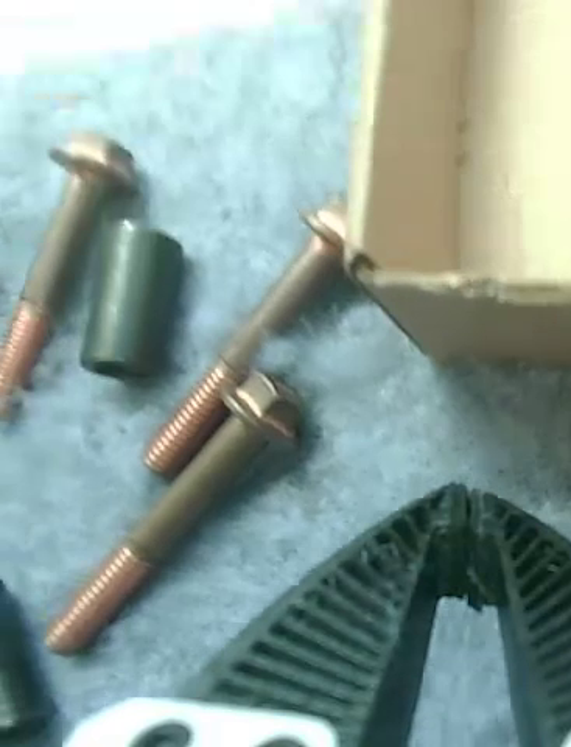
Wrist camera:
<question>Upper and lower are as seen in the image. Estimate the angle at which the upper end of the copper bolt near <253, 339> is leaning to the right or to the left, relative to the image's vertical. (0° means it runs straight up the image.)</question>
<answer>38 degrees right</answer>
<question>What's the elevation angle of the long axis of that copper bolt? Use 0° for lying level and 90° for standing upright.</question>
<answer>4 degrees</answer>
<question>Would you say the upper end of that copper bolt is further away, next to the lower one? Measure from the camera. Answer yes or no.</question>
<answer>no</answer>
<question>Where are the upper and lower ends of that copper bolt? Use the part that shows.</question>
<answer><348, 219> and <150, 469></answer>
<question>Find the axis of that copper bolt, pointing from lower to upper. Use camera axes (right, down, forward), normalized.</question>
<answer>[0.59, -0.79, -0.16]</answer>
